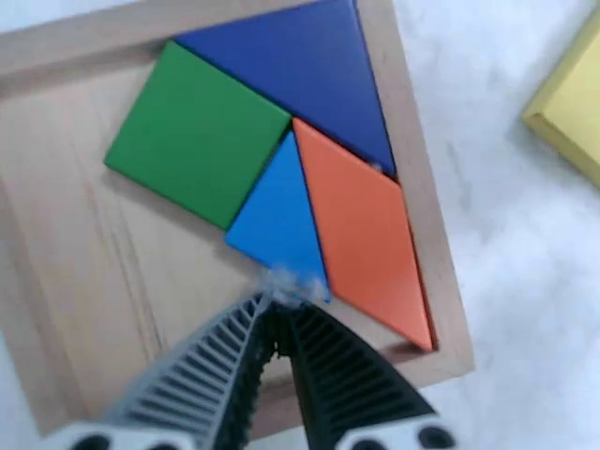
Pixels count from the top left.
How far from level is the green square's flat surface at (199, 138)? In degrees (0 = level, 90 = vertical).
1°
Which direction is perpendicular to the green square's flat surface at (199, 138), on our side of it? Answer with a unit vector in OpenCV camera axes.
(0.08, 0.19, -0.98)
